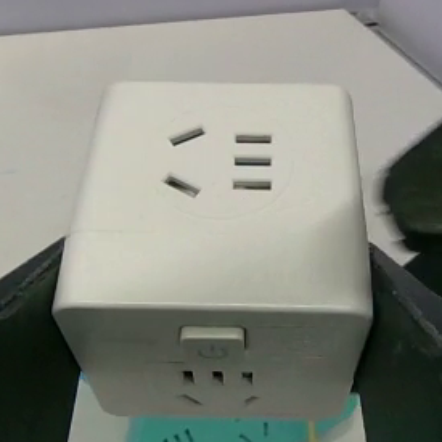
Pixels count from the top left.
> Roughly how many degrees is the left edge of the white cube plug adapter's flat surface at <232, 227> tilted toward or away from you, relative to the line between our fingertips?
0 degrees
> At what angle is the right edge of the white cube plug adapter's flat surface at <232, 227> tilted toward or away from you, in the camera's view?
toward me by 1 degree
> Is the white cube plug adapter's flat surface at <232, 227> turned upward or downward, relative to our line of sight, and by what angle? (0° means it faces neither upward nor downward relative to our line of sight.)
upward by 33 degrees
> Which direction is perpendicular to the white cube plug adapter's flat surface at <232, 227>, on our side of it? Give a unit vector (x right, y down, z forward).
x=-0.03, y=-0.55, z=-0.83
